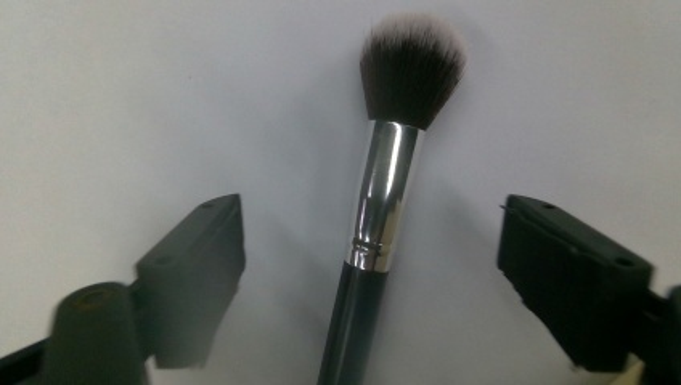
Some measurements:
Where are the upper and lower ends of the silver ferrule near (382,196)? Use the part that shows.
(397,123) and (366,270)
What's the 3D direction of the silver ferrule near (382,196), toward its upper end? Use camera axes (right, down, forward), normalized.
[0.19, -0.97, -0.14]
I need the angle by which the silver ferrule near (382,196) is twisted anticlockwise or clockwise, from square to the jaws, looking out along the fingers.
11 deg clockwise
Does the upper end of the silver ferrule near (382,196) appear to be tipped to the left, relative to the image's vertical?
nope
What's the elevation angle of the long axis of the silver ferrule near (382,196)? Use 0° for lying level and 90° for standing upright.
4 deg
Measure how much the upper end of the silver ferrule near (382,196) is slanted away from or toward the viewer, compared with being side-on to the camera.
8 deg toward the viewer
